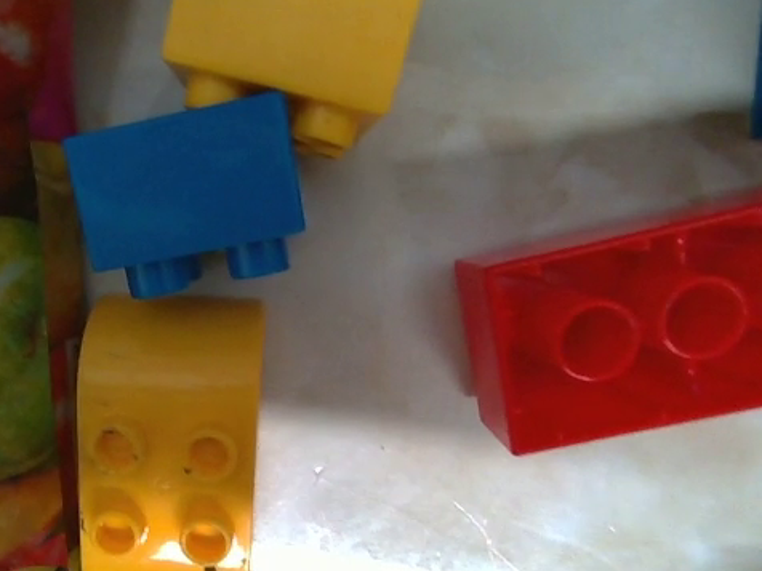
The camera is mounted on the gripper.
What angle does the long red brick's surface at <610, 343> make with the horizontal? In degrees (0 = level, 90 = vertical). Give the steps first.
Normal (right, down, forward): x=0.21, y=0.09, z=-0.97
Up: x=0.15, y=0.10, z=-0.98
Result: 3°
